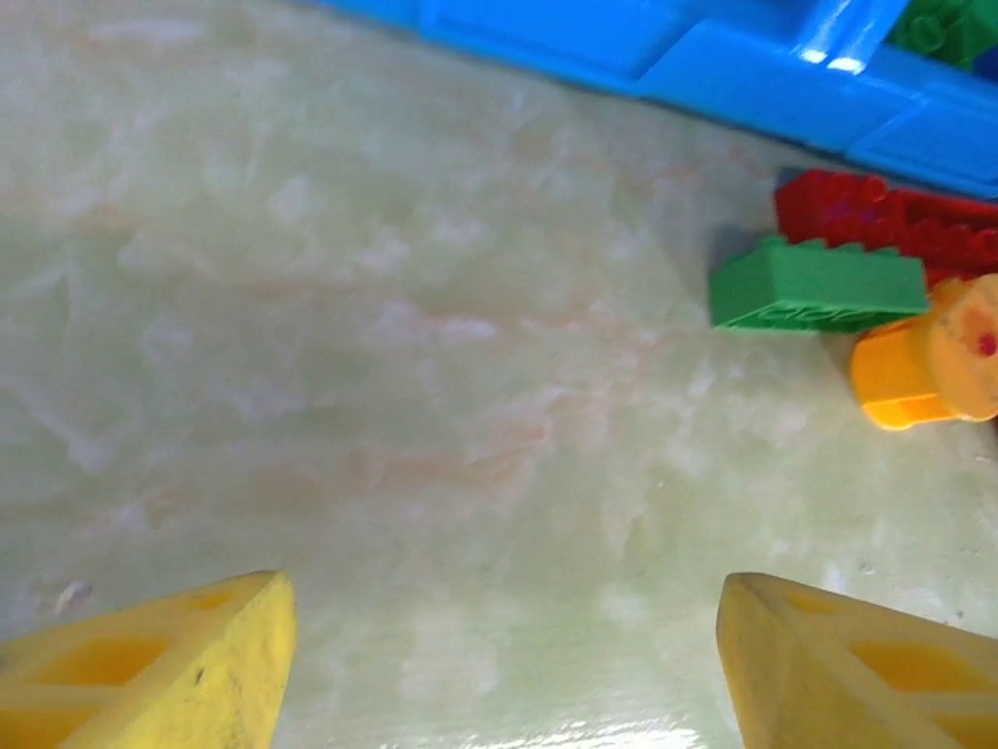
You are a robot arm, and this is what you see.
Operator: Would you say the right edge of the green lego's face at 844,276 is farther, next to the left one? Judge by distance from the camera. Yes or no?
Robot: Yes
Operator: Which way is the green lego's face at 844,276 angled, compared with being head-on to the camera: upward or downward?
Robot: Up
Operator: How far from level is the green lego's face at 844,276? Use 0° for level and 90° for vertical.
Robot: 1 degree
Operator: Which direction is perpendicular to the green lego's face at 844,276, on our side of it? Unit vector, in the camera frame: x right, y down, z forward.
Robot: x=0.29, y=-0.19, z=-0.94
